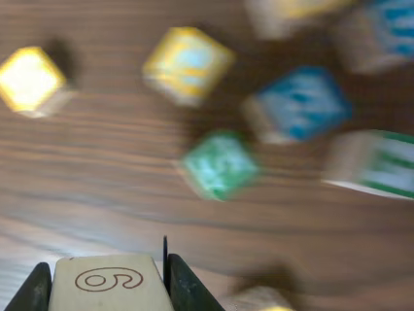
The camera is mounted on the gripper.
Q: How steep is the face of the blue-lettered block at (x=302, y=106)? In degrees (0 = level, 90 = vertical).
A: 2°
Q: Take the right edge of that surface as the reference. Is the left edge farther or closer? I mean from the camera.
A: Closer
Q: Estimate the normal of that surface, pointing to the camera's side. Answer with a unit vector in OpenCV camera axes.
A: (0.12, -0.07, -0.99)
